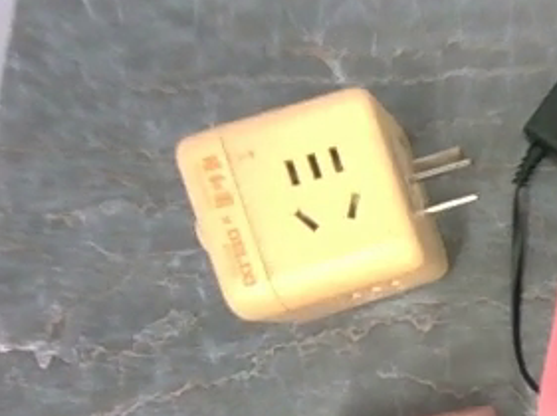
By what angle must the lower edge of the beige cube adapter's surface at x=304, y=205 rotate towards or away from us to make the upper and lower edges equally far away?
turn it 9 degrees away from us
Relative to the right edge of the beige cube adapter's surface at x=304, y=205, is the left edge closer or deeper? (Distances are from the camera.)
deeper
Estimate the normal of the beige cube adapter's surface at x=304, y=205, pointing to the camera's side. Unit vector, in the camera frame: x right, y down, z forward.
x=-0.32, y=-0.14, z=-0.94
